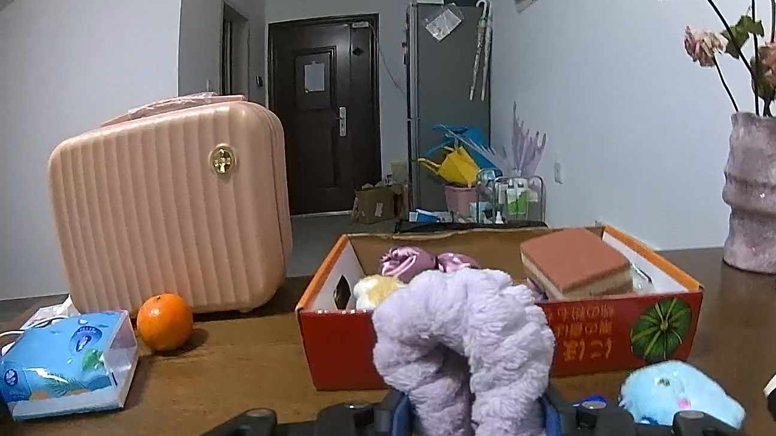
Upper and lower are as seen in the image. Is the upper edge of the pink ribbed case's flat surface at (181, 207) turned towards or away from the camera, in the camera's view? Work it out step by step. Normal (right, down, forward): [0.07, 0.20, -0.98]
Result: towards
